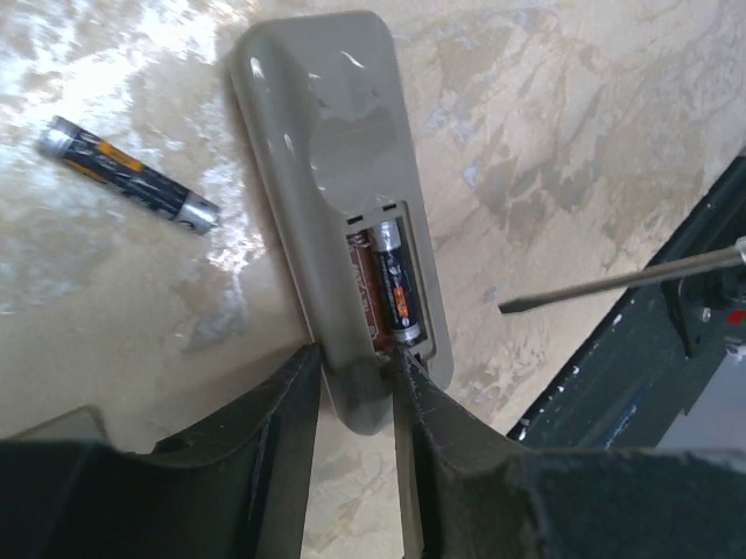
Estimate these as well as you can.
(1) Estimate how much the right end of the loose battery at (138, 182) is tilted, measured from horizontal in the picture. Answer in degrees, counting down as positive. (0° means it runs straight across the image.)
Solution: 29
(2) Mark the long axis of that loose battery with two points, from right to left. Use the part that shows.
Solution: (216, 224) and (44, 130)
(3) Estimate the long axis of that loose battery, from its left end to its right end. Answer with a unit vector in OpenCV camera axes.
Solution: x=0.72, y=0.43, z=0.54
